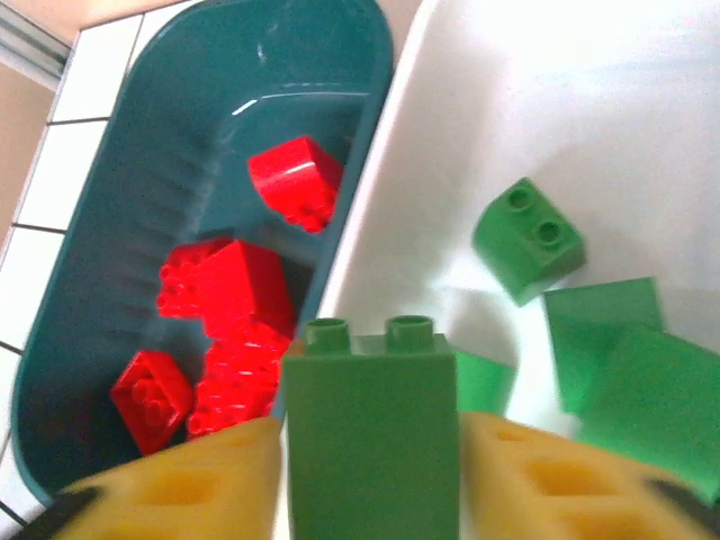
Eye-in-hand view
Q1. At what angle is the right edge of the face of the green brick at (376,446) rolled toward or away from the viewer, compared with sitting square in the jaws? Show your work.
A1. Normal (right, down, forward): [-0.02, -0.02, -1.00]
Line between the fingertips: [1.00, -0.02, -0.01]
Result: Toward by 1 degree

